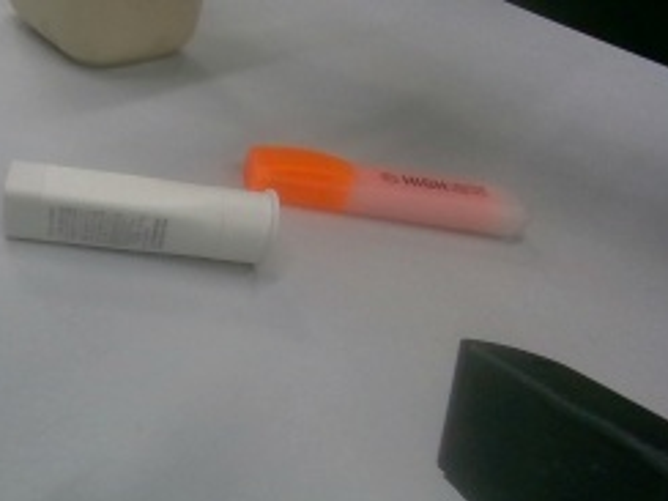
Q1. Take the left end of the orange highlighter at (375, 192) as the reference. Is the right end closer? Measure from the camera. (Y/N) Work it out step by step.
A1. Ends: right (526, 217); left (244, 170)
Axis, left to right (right, down, forward): [0.91, 0.17, 0.39]
Result: N

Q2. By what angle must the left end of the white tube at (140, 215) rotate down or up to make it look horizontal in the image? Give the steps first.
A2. Ends: left (5, 200); right (276, 232)
Result: turn it 7° down

